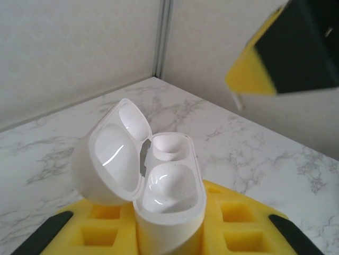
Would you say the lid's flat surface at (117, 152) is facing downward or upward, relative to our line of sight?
upward

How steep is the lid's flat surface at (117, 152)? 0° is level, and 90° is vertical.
43°

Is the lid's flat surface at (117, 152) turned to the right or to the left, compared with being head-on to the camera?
to the right

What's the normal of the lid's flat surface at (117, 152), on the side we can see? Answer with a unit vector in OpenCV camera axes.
[0.79, -0.55, -0.29]

